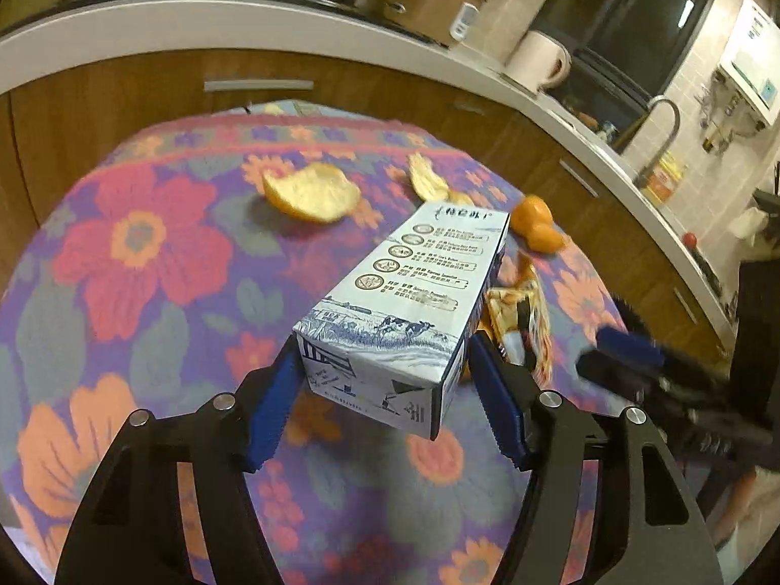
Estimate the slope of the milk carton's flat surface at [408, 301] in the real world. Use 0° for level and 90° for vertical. 28°
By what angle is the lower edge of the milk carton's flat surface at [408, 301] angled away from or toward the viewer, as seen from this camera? 50° toward the viewer
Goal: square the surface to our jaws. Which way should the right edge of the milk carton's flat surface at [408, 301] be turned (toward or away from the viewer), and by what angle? turn it 2° away from the viewer
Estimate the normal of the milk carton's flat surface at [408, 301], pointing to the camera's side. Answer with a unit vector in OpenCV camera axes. x=-0.02, y=-0.79, z=-0.62
